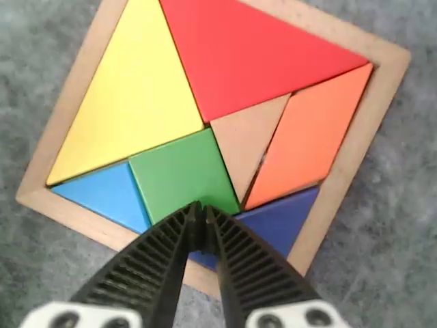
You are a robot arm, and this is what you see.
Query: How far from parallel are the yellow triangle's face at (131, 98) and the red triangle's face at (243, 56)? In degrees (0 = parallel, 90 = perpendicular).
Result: 1 degree
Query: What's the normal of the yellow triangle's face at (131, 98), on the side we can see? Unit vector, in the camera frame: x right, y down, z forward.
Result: x=-0.06, y=0.04, z=-1.00
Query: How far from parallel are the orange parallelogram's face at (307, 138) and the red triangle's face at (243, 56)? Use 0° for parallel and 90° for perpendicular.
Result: 1 degree
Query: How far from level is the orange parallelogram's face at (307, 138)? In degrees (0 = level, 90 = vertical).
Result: 0 degrees
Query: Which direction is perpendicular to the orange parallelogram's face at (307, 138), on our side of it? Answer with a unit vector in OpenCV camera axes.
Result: x=-0.05, y=0.04, z=-1.00
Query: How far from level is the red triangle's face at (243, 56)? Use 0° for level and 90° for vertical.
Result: 1 degree
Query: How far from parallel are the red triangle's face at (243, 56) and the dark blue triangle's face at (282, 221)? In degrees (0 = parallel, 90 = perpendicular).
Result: 2 degrees
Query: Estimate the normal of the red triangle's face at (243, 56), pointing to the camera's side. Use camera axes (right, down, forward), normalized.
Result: x=-0.06, y=0.03, z=-1.00
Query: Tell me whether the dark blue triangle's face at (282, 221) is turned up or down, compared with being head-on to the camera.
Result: Down
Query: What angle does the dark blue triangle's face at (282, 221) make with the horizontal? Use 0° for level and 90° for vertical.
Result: 2 degrees
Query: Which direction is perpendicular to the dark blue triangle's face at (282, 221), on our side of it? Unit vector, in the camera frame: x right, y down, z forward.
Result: x=-0.06, y=0.07, z=-1.00
